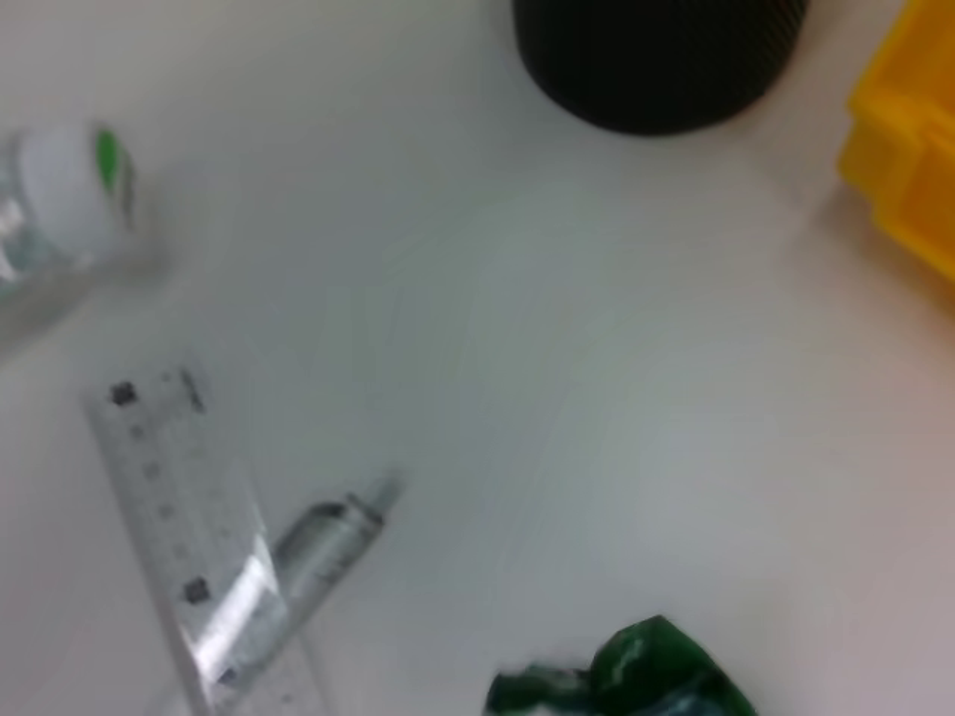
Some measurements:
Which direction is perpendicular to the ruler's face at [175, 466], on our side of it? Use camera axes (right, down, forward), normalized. [-0.11, -0.31, -0.94]
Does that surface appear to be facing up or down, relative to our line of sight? Up
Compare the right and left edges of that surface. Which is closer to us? Right
